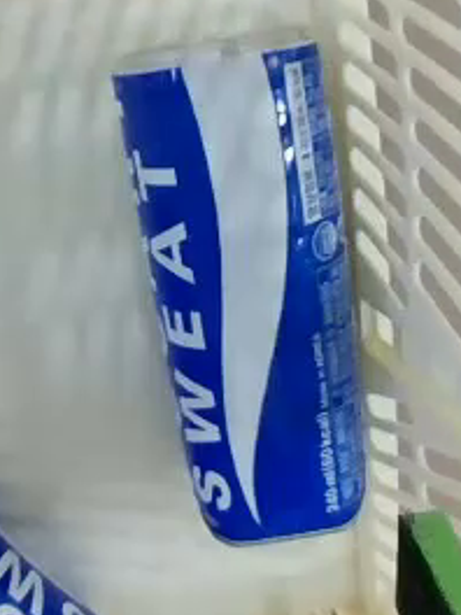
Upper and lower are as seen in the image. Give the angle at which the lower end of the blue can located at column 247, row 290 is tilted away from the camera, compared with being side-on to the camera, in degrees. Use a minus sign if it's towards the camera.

20

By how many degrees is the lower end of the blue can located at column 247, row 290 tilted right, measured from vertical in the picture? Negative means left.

8

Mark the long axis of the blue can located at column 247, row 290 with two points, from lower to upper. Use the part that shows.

column 277, row 539 and column 211, row 41

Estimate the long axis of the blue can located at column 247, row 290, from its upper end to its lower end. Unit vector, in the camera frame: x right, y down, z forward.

x=0.13, y=0.93, z=0.33

